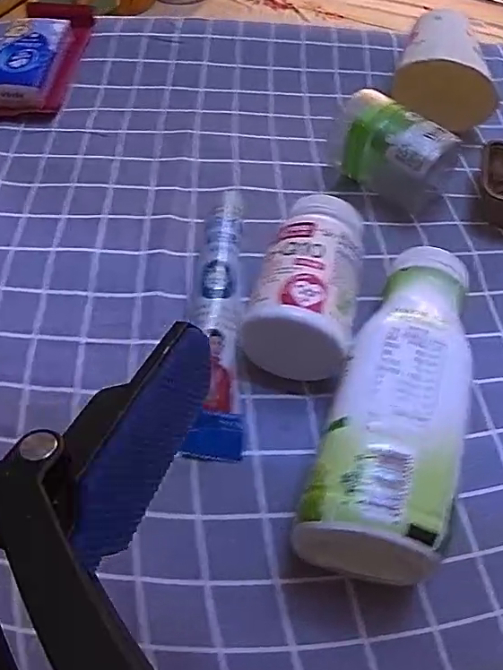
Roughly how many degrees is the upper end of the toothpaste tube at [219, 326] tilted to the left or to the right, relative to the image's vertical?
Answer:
1° left.
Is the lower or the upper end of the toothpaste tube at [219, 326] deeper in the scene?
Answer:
Upper.
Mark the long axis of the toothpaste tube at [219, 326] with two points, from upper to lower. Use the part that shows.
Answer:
[221, 190] and [227, 462]
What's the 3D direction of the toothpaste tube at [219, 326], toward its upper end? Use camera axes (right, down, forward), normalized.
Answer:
[-0.03, -0.93, 0.36]
